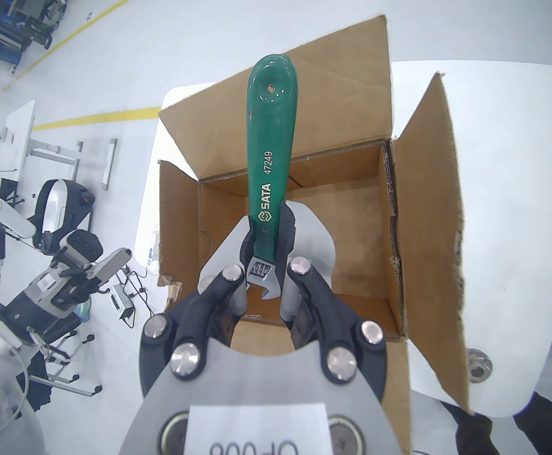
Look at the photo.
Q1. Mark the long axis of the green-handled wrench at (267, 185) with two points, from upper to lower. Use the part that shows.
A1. (271, 54) and (262, 297)

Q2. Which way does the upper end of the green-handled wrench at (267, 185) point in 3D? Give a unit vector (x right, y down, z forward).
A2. (0.06, -0.86, -0.51)

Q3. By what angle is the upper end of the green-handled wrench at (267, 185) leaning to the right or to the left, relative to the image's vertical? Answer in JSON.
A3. {"direction": "right", "degrees": 2}

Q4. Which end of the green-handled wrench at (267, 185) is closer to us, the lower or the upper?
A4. the upper end

